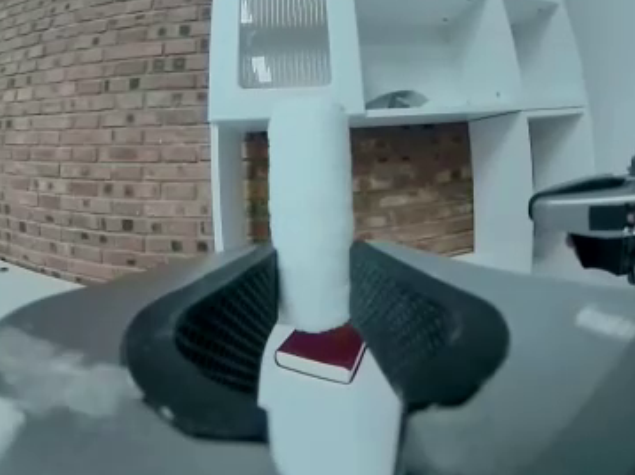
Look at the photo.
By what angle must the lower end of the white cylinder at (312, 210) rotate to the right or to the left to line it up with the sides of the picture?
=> Turn it 1° to the left.
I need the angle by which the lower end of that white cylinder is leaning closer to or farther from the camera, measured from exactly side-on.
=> 11° farther from the camera.
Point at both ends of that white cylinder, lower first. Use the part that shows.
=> (314, 332) and (309, 98)
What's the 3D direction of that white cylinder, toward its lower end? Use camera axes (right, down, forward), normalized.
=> x=0.02, y=0.97, z=0.26
